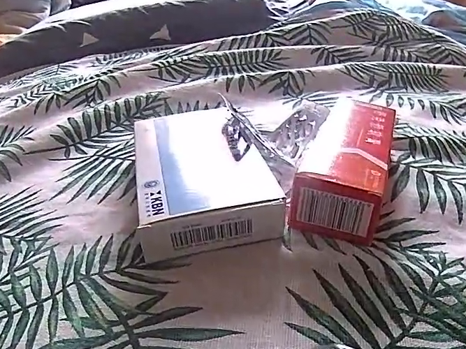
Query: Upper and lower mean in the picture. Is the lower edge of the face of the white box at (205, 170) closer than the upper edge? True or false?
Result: true
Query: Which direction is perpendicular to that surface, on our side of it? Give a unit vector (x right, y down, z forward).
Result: [-0.06, -0.87, -0.49]
